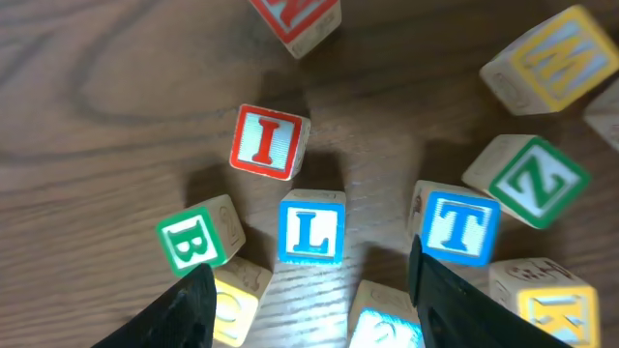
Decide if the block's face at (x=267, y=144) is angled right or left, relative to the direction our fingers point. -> Left.
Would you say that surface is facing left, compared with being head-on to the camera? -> Yes.
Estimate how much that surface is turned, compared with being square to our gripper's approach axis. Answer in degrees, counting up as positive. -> 17
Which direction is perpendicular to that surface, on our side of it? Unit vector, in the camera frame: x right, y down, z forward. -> x=-0.14, y=0.13, z=-0.98
